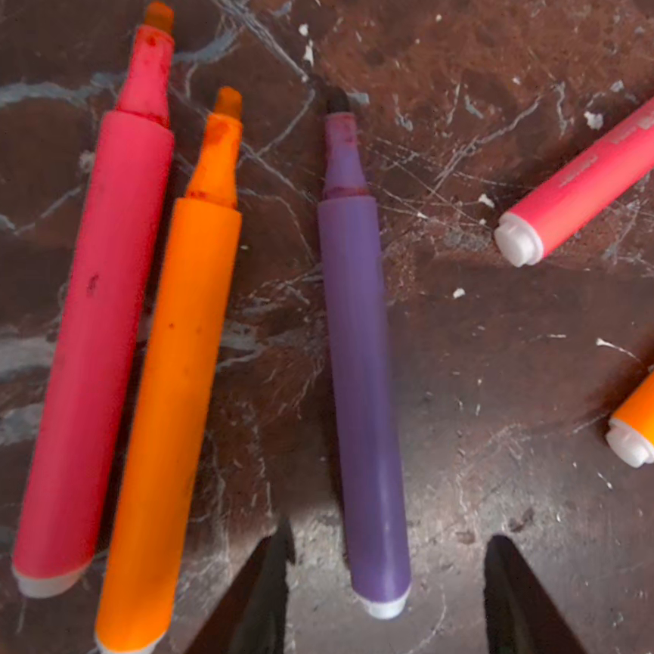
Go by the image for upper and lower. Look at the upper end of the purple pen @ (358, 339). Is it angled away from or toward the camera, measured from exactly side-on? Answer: toward
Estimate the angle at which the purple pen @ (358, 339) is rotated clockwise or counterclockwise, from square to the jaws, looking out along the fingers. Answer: 5 degrees counterclockwise
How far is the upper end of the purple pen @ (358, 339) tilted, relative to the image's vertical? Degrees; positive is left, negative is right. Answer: 5
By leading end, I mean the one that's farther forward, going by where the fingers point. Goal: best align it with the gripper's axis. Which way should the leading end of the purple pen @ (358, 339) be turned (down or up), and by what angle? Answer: turn it 66 degrees down
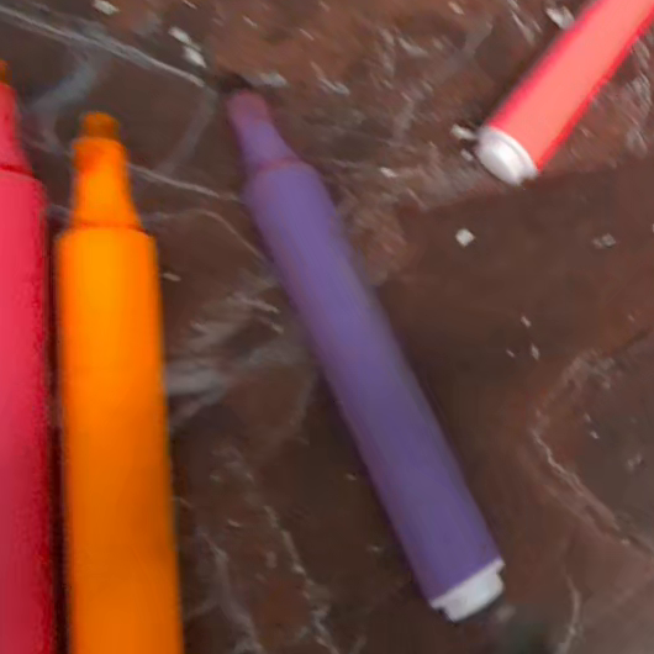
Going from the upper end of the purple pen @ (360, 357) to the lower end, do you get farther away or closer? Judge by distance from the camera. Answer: closer
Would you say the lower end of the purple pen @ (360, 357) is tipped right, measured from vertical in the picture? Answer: yes
